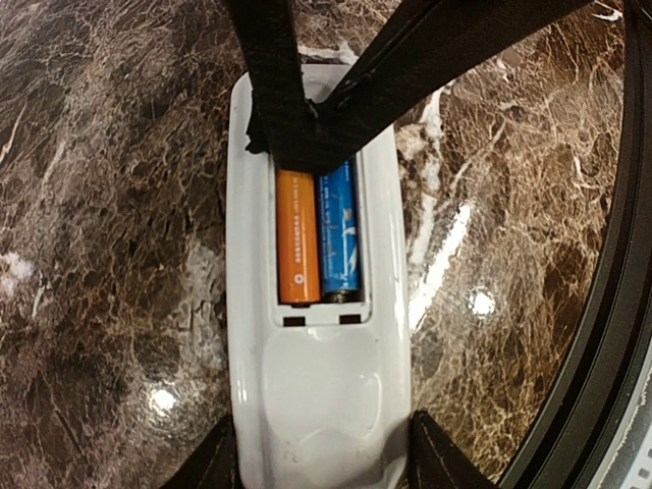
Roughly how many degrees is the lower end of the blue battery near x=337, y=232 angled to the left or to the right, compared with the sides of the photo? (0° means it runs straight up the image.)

To the right by 4°.

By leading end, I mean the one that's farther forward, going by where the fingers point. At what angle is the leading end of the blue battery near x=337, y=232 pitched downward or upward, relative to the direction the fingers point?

Upward by 58°.

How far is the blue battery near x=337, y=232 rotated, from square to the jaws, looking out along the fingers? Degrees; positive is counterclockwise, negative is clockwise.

2

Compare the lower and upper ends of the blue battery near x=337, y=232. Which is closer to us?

The lower end.

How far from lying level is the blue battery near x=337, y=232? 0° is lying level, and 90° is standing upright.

0°.

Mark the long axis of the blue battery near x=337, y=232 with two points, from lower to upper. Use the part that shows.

x=341, y=302 and x=333, y=163

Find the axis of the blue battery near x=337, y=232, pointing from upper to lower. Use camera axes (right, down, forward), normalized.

(0.06, 0.99, -0.15)

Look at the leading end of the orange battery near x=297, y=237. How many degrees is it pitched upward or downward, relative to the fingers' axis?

Upward by 57°.

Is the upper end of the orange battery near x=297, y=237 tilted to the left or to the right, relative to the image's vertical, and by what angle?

To the left by 2°.

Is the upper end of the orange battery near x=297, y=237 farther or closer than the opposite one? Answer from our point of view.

Farther.

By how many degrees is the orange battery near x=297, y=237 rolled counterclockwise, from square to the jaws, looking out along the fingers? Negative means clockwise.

2

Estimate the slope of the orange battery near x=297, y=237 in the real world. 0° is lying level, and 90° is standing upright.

1°.

